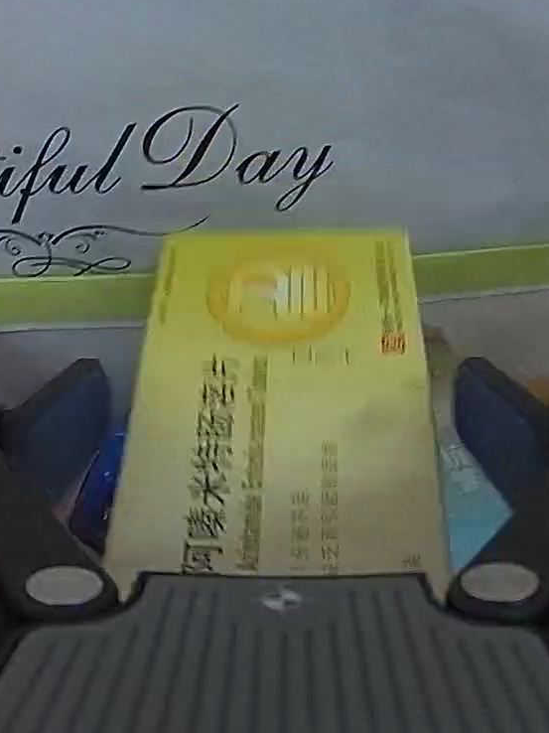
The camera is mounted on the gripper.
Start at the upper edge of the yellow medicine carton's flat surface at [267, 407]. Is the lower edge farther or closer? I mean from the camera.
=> Closer.
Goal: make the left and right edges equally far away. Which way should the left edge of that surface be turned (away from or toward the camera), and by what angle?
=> 0°.
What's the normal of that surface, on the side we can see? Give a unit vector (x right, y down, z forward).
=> [0.00, -0.48, -0.88]
